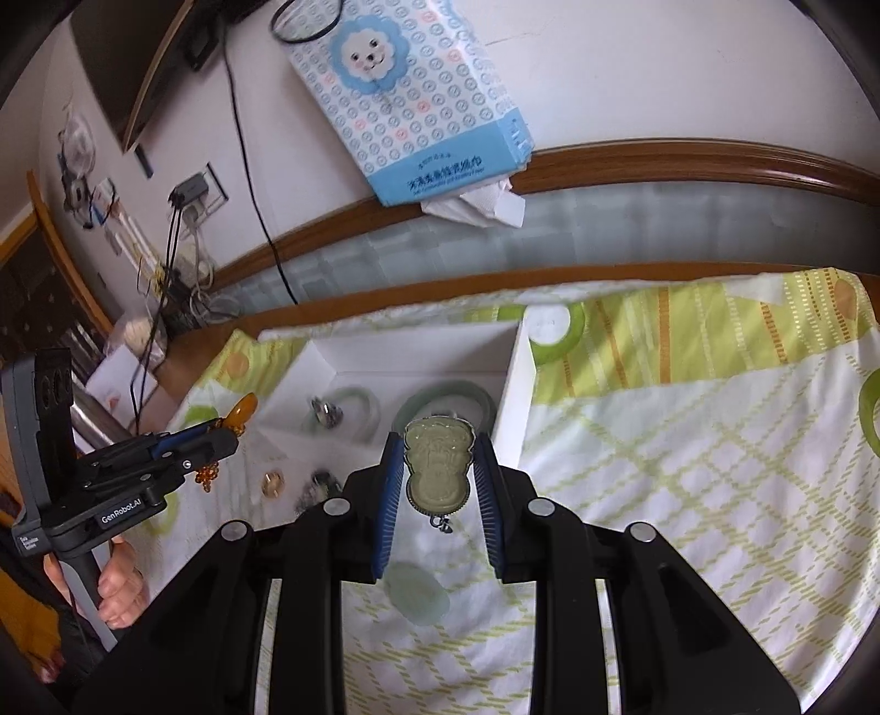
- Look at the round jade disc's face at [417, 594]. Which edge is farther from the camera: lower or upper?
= Upper.
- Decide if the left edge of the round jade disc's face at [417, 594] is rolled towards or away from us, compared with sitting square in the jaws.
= Away.
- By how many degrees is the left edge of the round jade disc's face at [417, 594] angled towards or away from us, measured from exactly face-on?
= 25° away.
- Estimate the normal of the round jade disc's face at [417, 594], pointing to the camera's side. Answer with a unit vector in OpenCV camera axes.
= (-0.37, -0.70, -0.61)
